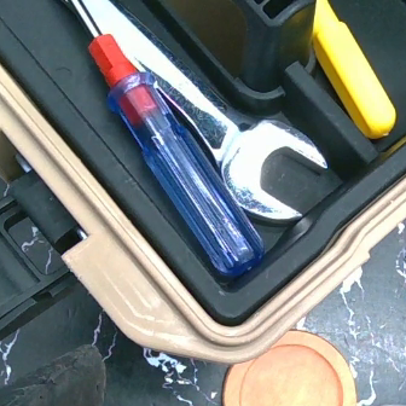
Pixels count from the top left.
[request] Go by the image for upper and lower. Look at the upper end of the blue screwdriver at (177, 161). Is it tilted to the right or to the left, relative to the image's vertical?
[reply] to the left
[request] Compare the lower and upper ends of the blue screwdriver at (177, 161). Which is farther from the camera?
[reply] the upper end
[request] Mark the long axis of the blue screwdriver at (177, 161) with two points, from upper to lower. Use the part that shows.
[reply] (95, 38) and (248, 269)
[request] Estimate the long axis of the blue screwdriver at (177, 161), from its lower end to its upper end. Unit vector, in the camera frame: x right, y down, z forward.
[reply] (-0.53, -0.80, 0.29)
